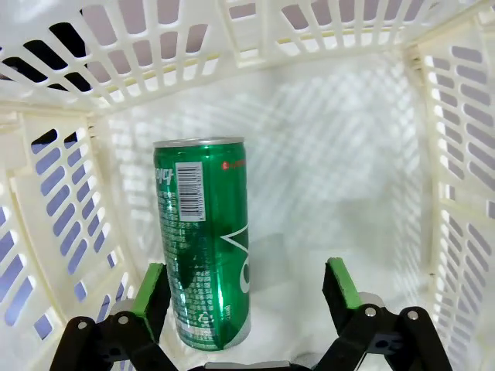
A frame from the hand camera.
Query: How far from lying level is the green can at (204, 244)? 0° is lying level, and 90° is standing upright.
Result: 3 degrees.
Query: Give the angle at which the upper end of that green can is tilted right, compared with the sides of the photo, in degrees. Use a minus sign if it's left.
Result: -4
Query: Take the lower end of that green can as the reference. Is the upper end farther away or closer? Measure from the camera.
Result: Closer.
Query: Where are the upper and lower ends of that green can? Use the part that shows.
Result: (199, 137) and (213, 350)
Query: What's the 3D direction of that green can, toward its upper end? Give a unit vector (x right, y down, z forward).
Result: [-0.02, -0.99, -0.16]
